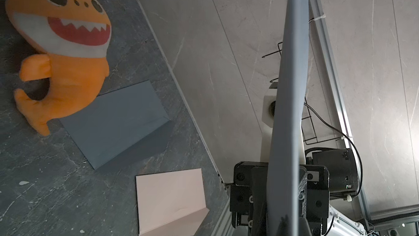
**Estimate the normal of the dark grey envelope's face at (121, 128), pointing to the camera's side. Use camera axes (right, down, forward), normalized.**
x=0.82, y=-0.27, z=-0.50

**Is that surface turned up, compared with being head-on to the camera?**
yes

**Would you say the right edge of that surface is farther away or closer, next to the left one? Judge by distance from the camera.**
farther away

